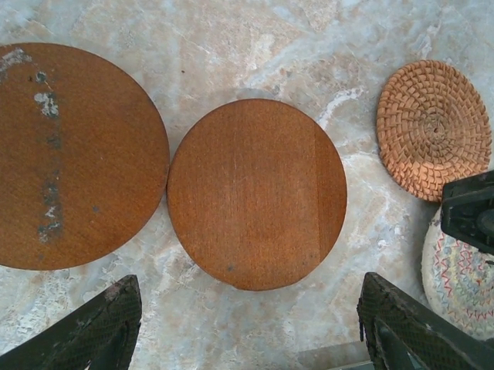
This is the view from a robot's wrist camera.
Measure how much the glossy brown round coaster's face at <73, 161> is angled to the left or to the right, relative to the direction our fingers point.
20° to the right
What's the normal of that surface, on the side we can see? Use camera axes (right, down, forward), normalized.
x=0.30, y=-0.05, z=-0.95
